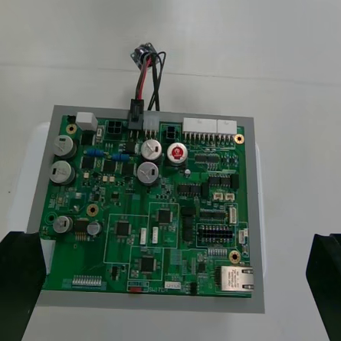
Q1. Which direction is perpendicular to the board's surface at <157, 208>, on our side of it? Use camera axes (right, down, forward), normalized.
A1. x=0.02, y=-0.16, z=-0.99

